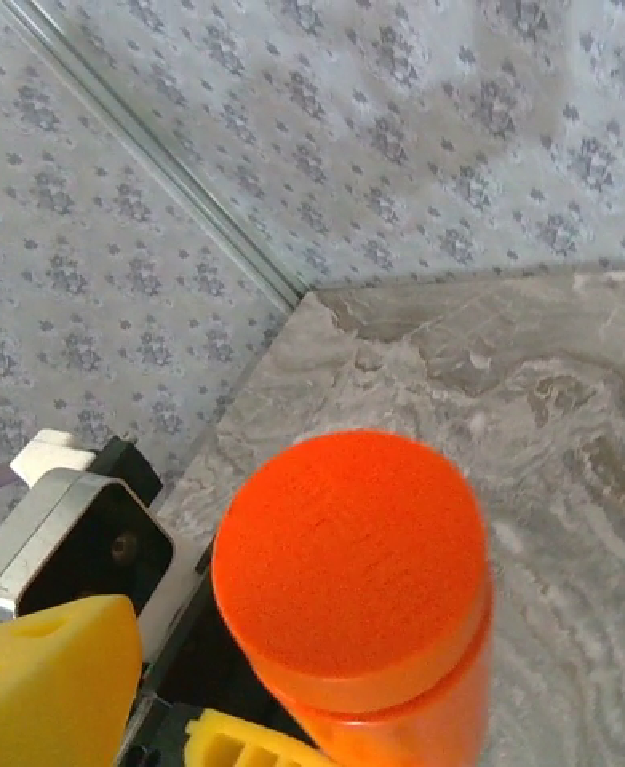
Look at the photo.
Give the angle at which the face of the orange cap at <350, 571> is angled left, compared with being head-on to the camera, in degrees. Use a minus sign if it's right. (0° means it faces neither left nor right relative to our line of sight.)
9
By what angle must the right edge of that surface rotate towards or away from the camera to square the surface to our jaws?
turn it away from the camera by 5 degrees
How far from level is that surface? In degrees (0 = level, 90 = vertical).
27 degrees
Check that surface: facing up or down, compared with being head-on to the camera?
up
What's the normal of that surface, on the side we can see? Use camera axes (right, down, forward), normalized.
[-0.18, -0.68, -0.71]
